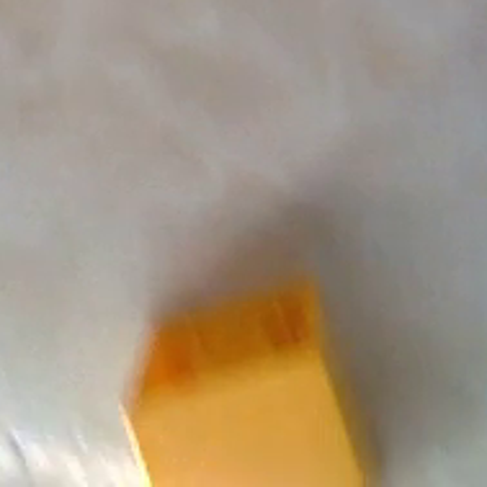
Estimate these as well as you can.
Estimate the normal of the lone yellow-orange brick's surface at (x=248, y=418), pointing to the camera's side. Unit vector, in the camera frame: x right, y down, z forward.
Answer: (-0.04, 0.30, -0.95)
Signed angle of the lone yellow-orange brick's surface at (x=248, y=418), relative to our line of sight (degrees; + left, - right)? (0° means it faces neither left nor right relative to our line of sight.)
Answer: 3
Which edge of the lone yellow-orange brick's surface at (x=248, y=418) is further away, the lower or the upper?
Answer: lower
